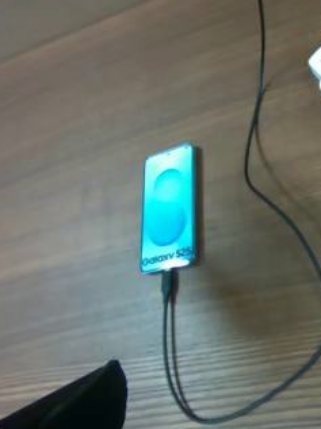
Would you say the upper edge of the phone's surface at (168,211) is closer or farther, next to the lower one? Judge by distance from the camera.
Farther
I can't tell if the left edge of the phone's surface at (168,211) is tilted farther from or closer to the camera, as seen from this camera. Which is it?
Farther
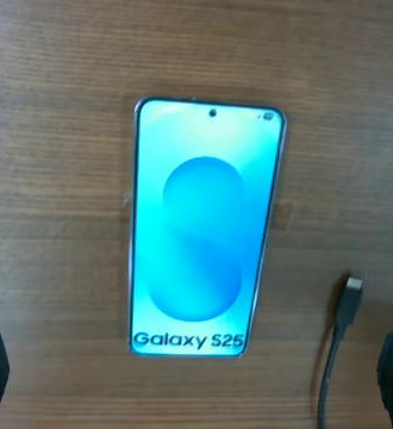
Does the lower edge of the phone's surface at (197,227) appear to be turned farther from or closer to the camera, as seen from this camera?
Farther
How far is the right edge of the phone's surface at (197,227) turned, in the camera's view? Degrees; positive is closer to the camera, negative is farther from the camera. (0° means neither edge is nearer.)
-5
